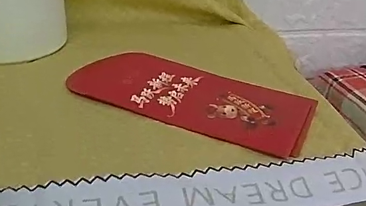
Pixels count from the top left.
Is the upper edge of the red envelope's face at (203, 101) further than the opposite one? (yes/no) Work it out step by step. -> Normal (right, down, forward): [0.05, -0.88, -0.47]
Result: yes
